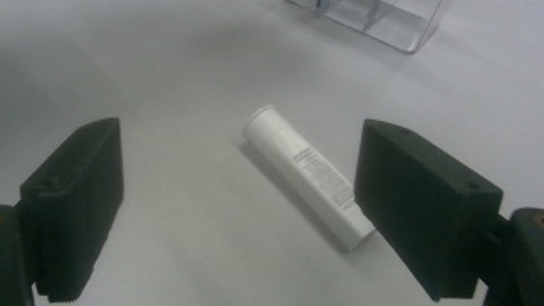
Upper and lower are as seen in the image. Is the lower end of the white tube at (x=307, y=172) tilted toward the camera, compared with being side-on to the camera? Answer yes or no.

yes

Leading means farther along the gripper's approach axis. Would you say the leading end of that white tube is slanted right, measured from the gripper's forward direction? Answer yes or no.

no

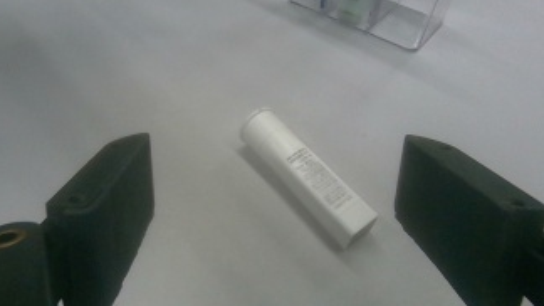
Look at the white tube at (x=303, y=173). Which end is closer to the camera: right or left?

right

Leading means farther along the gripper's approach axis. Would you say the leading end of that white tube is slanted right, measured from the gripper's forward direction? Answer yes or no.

no

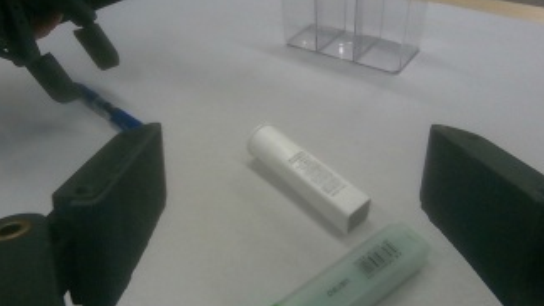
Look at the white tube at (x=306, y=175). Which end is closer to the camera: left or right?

right

